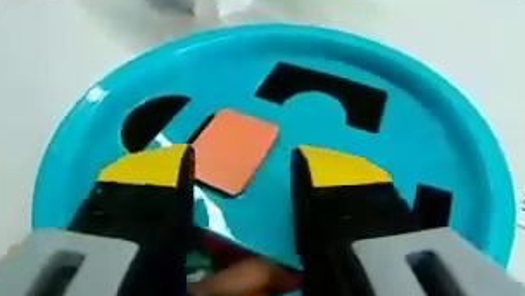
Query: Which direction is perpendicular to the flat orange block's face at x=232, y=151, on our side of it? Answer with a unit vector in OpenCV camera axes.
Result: (0.00, -0.62, -0.78)
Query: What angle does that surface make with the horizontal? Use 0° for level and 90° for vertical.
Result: 2°
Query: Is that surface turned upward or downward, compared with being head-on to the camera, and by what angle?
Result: 38° up
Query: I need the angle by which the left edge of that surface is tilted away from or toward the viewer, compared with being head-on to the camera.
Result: 4° away
